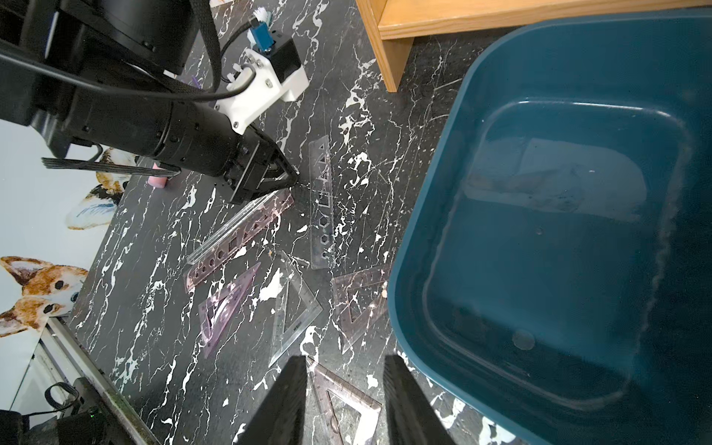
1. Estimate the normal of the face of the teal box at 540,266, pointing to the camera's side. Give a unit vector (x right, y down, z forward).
(-0.38, -0.29, -0.88)
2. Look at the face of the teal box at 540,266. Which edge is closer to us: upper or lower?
Lower.
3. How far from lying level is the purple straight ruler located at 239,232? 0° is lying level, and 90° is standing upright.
0 deg.
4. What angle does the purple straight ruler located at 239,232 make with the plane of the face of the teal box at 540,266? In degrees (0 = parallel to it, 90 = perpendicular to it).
0 deg.
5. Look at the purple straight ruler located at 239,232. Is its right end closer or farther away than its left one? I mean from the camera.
Closer.
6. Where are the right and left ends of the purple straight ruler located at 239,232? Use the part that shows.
289,190 and 179,283
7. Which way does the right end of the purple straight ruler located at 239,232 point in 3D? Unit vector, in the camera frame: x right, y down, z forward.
(0.80, -0.57, -0.17)
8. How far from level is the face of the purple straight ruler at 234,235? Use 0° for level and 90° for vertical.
1 deg.
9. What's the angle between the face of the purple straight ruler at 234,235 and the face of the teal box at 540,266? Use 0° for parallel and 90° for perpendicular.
1 deg.
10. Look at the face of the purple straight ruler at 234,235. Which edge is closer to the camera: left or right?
Right.
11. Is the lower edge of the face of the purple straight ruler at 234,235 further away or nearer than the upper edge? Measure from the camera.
Nearer.
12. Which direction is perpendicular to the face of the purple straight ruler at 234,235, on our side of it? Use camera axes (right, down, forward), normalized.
(-0.38, -0.28, -0.88)
